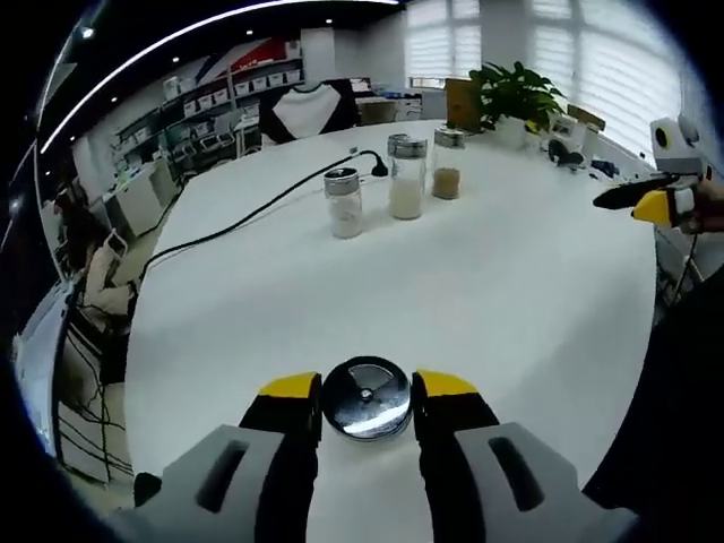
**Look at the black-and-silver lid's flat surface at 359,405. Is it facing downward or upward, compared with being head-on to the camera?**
Up

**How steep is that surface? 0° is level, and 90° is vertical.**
17°

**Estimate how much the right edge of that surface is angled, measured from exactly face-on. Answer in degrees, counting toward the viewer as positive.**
2

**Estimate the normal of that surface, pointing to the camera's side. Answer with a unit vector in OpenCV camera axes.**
(-0.01, -0.88, -0.48)

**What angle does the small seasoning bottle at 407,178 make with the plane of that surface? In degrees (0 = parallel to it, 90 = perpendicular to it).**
74°

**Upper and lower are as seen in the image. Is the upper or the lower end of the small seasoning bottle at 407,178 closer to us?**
Upper

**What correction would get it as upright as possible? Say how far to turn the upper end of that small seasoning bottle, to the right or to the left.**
Turn it left by 3°

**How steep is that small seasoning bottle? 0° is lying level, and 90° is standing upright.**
87°

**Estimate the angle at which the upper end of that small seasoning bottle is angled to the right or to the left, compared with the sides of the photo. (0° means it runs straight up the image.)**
Right by 5°

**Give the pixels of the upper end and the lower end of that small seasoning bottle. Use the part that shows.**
411,137 and 404,219

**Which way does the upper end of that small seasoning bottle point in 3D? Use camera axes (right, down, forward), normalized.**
(-0.02, -0.71, -0.71)

